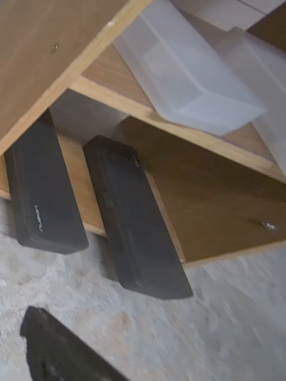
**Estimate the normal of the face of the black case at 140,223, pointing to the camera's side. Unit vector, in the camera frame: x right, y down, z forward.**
[0.73, -0.47, -0.50]

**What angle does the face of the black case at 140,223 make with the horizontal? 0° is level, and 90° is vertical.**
3 degrees

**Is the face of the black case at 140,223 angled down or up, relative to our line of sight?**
up

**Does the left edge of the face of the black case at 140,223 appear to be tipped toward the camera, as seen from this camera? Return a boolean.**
true

